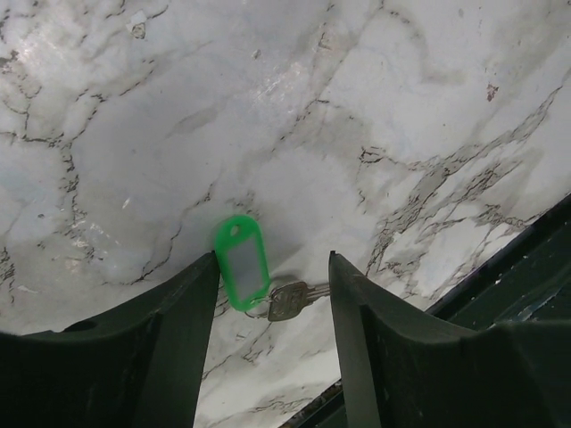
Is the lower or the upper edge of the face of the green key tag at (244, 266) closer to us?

Upper.

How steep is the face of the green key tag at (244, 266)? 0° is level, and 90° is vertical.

8 deg.

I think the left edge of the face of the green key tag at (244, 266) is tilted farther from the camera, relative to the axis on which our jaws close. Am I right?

No.

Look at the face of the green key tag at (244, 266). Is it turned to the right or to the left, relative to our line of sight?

Right.

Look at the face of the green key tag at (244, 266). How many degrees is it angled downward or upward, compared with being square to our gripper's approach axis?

24 deg up.

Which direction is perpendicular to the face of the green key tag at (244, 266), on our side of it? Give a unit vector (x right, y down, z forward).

[0.46, 0.37, -0.80]

